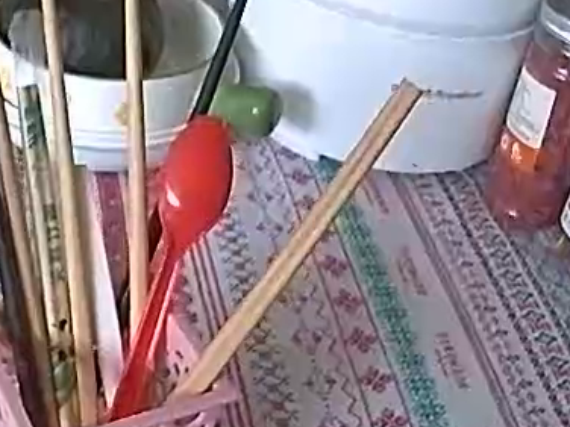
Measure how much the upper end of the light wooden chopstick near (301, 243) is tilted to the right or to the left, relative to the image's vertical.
36 degrees right
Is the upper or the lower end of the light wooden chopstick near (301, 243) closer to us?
upper
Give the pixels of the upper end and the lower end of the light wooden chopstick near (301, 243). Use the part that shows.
(413, 84) and (183, 398)
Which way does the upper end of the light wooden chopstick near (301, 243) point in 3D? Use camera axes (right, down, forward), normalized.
(0.57, -0.79, -0.21)
